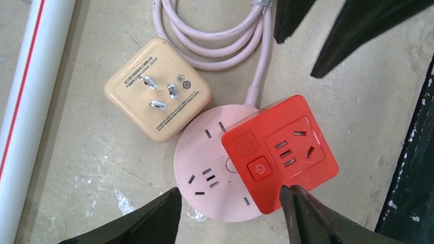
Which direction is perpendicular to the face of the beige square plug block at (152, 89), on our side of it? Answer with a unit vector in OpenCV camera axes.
x=0.03, y=0.04, z=-1.00
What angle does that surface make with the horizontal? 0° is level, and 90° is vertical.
3 deg
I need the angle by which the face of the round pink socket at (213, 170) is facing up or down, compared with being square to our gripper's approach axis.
up by 43 deg
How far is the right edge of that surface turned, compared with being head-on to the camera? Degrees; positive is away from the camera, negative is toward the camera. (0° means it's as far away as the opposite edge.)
-1
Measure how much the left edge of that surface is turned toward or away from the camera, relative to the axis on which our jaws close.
toward by 7 deg
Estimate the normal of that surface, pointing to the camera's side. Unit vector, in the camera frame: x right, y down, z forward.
x=0.00, y=0.00, z=-1.00
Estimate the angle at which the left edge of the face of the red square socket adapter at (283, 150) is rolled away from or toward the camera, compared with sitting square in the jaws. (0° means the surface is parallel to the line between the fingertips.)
toward by 7 deg
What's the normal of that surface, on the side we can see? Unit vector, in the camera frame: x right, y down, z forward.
x=0.00, y=-0.01, z=-1.00
